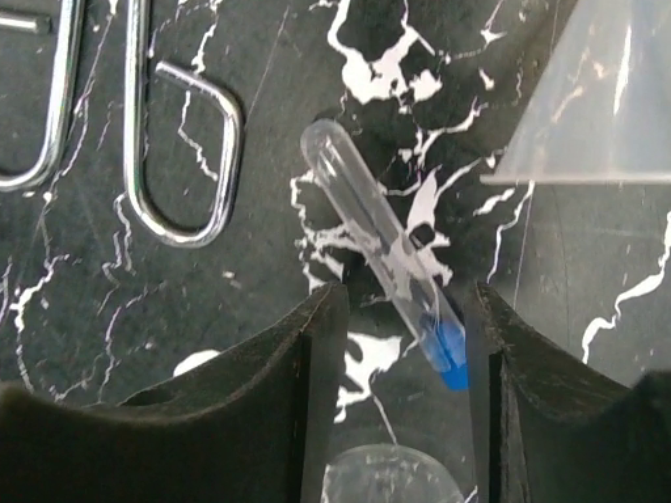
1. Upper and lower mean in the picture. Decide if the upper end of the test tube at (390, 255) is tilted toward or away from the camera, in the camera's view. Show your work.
Ends: upper (312, 123); lower (469, 386)
Axis, lower to upper (right, down, forward): (-0.51, -0.79, -0.34)
Result: Toward
